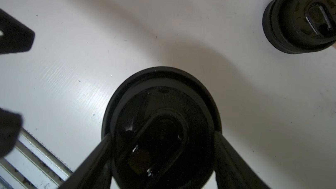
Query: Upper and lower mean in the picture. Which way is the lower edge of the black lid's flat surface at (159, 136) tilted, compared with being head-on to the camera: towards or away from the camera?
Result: away from the camera
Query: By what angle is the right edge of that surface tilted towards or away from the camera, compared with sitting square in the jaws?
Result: 1 degree towards the camera
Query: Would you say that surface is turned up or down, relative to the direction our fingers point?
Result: up
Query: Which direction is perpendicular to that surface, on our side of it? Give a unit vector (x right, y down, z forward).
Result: x=0.02, y=0.14, z=-0.99
